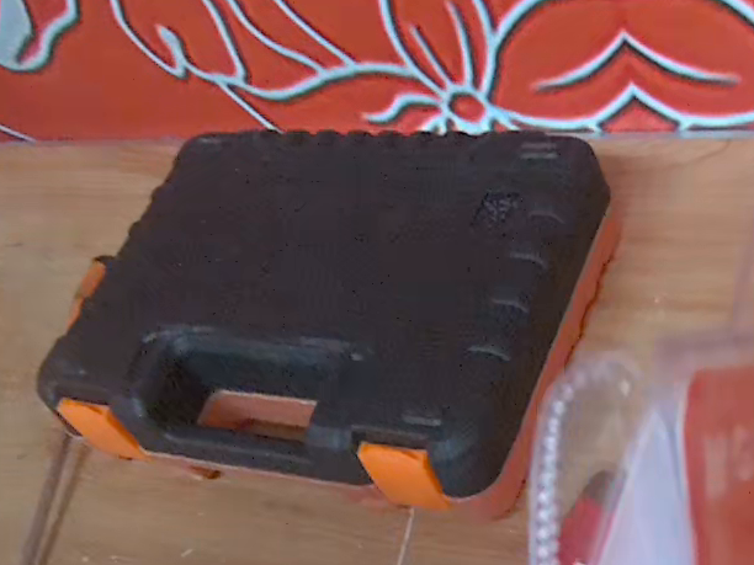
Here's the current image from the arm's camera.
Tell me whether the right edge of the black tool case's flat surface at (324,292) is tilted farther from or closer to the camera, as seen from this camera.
closer
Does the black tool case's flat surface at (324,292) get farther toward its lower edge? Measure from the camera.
no
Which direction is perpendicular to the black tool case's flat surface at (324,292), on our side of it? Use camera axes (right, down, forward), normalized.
x=-0.40, y=-0.71, z=-0.58
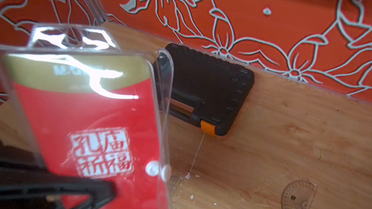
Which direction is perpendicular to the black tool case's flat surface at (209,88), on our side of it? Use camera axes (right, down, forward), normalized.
x=-0.16, y=-0.64, z=-0.75
